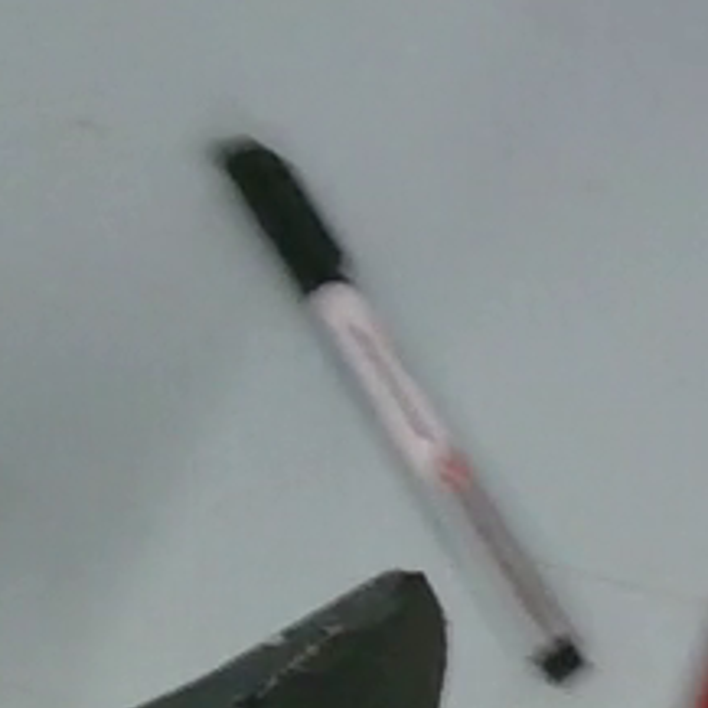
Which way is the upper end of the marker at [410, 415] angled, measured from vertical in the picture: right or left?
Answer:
left
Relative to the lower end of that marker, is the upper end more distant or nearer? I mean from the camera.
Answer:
more distant
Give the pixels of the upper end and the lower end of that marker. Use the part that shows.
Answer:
[229, 140] and [579, 672]
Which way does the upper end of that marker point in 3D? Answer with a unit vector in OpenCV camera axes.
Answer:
[-0.48, -0.78, 0.39]
